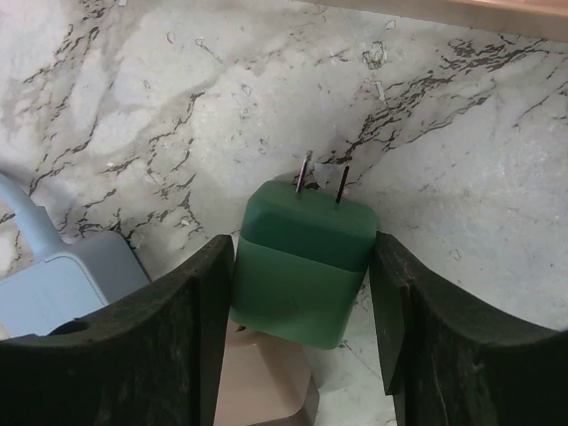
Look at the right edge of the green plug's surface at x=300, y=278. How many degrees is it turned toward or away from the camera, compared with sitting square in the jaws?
4 deg toward.

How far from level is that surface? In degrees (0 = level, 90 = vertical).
4 deg.

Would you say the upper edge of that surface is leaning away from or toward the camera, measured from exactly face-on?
Toward.

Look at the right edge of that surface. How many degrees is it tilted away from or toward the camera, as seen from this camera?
6 deg toward.

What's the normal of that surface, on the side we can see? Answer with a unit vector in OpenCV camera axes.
x=-0.14, y=0.30, z=-0.94

